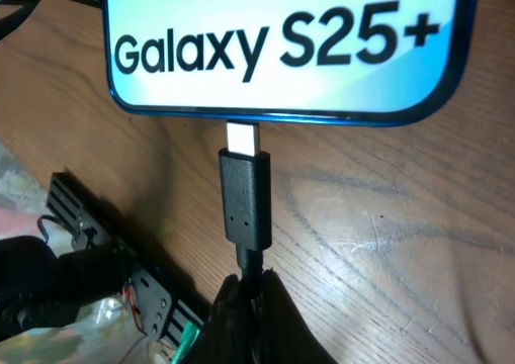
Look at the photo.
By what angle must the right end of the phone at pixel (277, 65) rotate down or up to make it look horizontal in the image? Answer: turn it 1 deg up
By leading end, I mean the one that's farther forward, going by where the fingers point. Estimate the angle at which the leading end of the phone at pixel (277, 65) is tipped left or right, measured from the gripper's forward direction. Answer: 65 deg left
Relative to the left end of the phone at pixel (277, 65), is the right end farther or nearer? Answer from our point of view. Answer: nearer
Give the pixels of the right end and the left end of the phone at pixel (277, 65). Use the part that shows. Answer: (463, 69) and (105, 62)
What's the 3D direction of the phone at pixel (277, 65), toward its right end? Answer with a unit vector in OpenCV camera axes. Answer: (0.92, 0.16, -0.36)
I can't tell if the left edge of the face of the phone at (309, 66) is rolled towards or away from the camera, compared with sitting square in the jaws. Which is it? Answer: away
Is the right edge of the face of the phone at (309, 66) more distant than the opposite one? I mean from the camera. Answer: no
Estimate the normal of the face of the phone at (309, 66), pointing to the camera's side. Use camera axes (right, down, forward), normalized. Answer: (-0.39, 0.23, -0.89)
